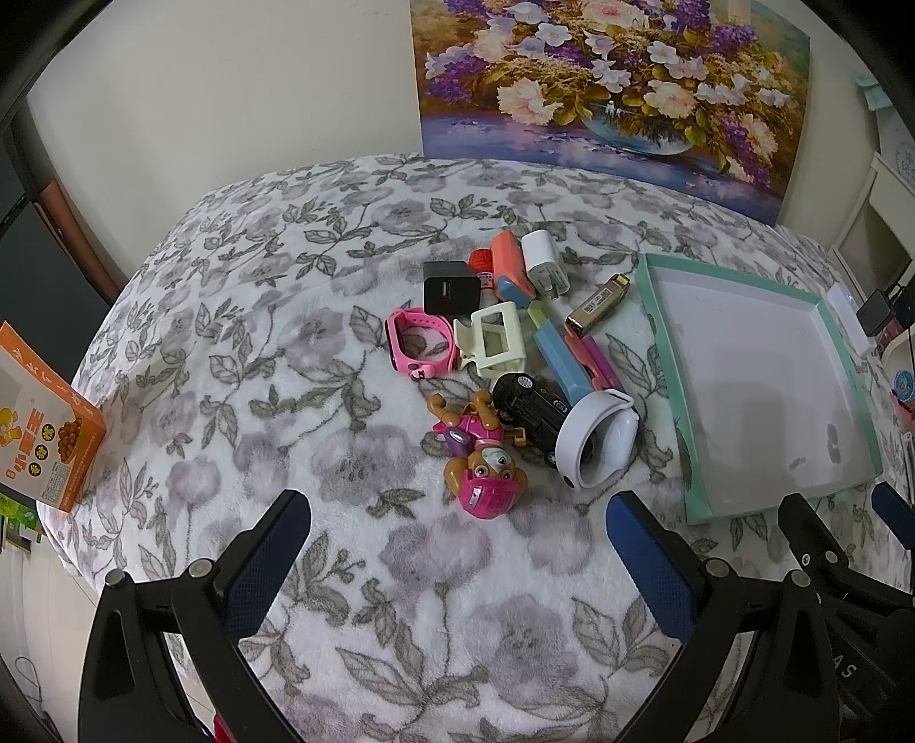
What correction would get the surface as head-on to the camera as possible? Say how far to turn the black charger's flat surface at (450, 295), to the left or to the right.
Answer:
turn it 6 deg to the left
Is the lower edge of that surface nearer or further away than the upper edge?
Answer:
further away
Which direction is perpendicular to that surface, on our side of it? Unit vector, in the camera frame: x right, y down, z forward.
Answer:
(0.12, 0.44, -0.89)
